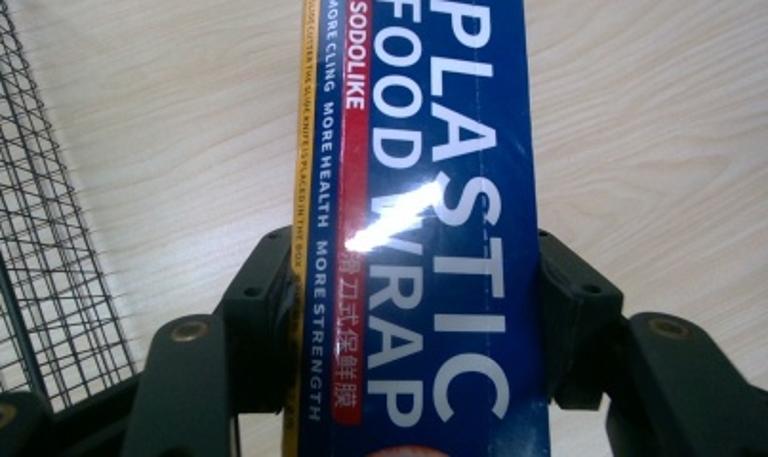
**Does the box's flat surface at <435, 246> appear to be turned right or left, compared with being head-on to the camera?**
right

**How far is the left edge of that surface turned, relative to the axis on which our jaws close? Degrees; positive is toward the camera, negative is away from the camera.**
5

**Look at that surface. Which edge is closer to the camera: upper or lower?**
lower

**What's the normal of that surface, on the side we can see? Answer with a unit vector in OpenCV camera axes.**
(0.14, -0.23, -0.96)

